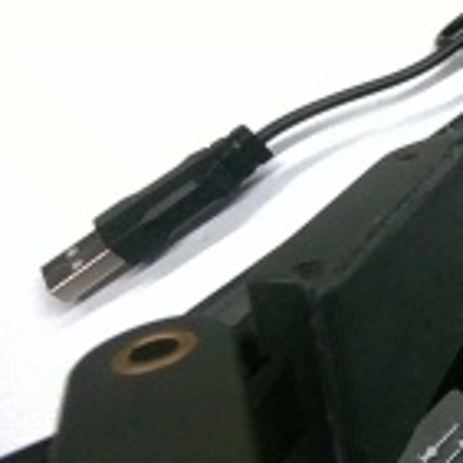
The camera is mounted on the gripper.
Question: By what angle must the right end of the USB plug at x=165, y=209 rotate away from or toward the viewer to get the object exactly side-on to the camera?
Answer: 0°

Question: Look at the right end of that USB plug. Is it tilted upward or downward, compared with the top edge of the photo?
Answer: Upward

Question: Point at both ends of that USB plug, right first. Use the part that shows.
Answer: x=259, y=137 and x=54, y=292

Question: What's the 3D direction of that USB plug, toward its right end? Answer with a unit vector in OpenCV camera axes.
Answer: (0.73, -0.69, 0.02)

